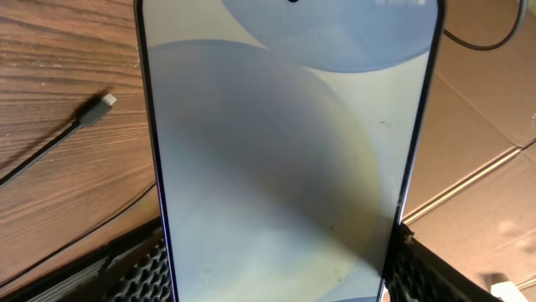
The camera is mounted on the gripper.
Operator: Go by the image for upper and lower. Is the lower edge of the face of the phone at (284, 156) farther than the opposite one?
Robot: Yes
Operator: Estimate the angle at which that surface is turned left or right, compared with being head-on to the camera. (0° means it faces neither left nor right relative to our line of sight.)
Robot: 5 degrees right
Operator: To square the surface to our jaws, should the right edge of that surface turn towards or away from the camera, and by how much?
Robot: Turn it 2 degrees towards the camera
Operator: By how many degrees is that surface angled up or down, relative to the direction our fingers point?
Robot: 4 degrees up
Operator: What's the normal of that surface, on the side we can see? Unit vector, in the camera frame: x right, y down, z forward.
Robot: x=0.03, y=0.38, z=-0.93
